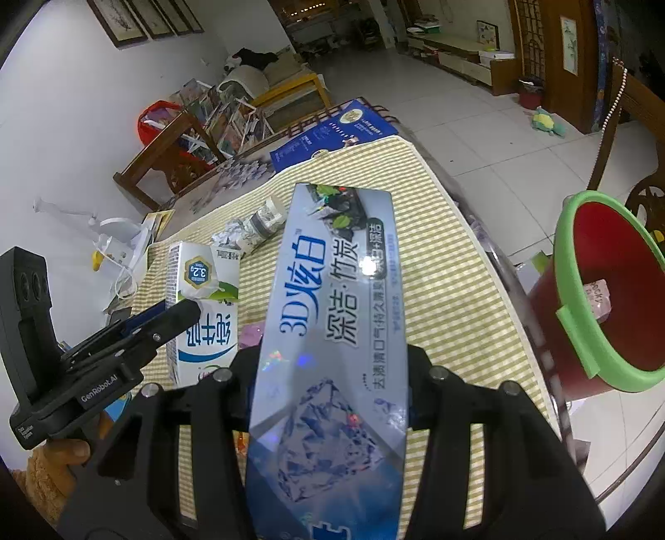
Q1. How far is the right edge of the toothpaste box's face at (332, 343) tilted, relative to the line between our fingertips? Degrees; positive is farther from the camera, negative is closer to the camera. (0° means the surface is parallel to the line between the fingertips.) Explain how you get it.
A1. Normal (right, down, forward): (0.13, -0.53, -0.84)
Line between the fingertips: (1.00, 0.00, 0.01)
Result: 7

